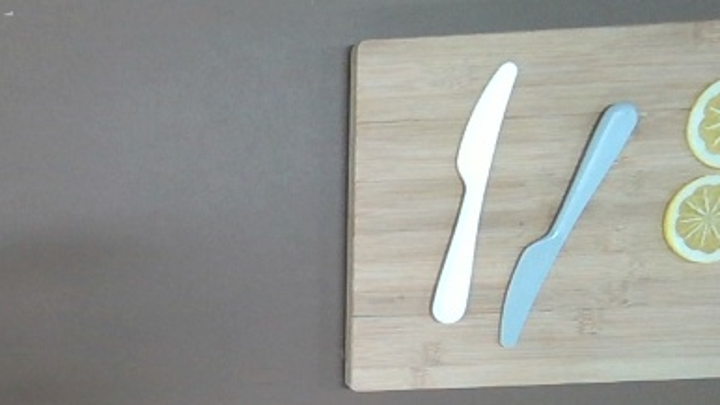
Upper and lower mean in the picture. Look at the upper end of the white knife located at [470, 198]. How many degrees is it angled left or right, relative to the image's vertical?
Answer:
11 degrees right.
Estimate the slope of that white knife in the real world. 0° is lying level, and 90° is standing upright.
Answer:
0 degrees.
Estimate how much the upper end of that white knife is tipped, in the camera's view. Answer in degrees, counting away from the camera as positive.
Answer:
1
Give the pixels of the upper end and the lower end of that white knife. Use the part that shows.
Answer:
[496, 61] and [446, 323]
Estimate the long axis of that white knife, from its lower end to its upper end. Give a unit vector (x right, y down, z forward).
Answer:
x=0.13, y=-0.99, z=0.00
